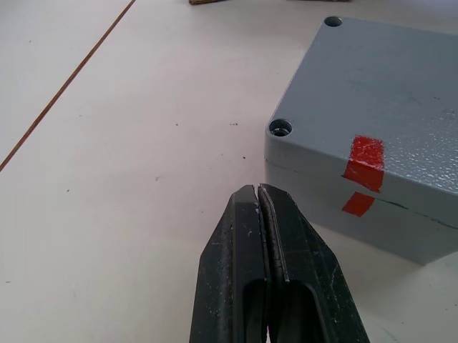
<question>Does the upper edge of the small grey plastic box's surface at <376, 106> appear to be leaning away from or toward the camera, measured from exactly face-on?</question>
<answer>Away.</answer>
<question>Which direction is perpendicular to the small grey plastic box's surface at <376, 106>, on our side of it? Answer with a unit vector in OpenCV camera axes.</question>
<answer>[-0.09, -0.52, -0.85]</answer>
